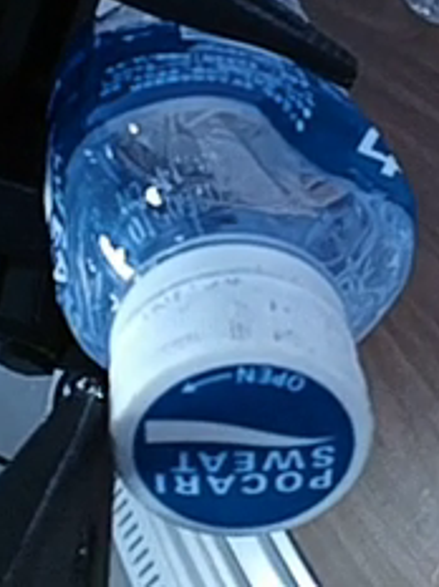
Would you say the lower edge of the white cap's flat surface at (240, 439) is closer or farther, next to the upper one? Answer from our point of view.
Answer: Farther
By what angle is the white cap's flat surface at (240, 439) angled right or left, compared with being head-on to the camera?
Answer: Right by 6°
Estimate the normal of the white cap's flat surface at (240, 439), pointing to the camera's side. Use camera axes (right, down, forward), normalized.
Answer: x=0.05, y=0.47, z=-0.88
